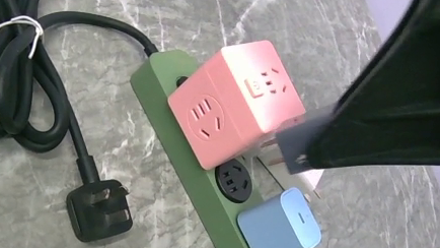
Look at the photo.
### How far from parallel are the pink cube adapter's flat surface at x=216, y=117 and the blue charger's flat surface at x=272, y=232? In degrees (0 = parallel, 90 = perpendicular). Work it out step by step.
Normal (right, down, forward): [-0.59, 0.17, -0.79]
Other normal: [-0.61, 0.15, -0.78]
Result: 2 degrees

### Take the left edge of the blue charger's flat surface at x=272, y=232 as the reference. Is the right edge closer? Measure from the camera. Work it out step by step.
Normal (right, down, forward): [-0.61, 0.15, -0.78]
Result: yes

